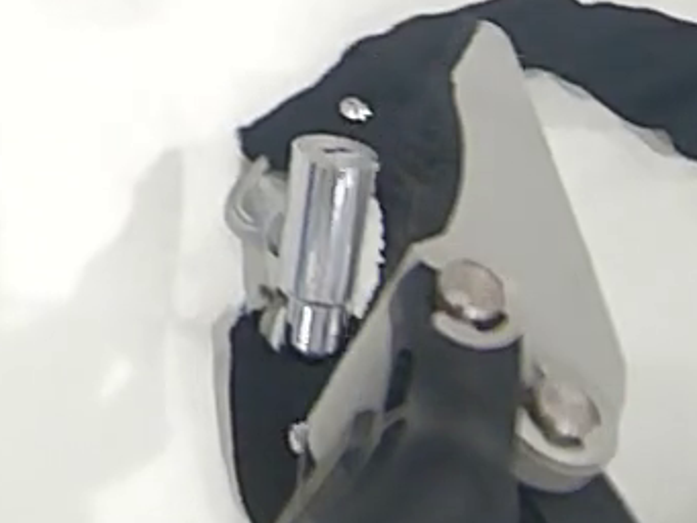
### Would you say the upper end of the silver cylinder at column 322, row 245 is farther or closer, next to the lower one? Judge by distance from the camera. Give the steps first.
Ends: upper column 339, row 137; lower column 305, row 356
Axis, lower to upper (right, down, forward): x=0.18, y=-0.94, z=-0.28
Result: closer

